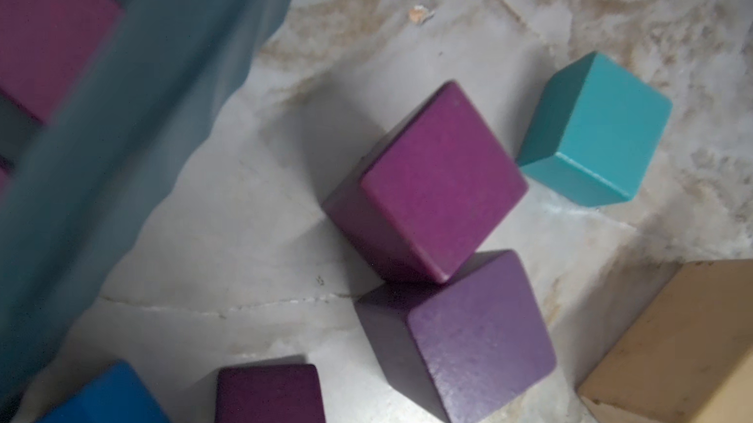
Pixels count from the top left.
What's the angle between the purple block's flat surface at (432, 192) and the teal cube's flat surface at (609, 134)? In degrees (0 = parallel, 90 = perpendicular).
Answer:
2 degrees
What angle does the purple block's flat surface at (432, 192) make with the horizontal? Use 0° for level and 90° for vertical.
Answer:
1 degree
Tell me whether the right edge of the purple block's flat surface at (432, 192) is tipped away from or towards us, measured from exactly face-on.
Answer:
away
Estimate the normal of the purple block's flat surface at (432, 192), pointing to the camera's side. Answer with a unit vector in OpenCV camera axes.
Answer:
x=0.42, y=-0.16, z=-0.89
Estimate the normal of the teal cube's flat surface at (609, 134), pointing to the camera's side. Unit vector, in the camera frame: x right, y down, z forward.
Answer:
x=0.43, y=-0.19, z=-0.88
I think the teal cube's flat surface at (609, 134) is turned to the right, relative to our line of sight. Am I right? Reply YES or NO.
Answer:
YES
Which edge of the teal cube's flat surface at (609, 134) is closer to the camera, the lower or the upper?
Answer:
lower
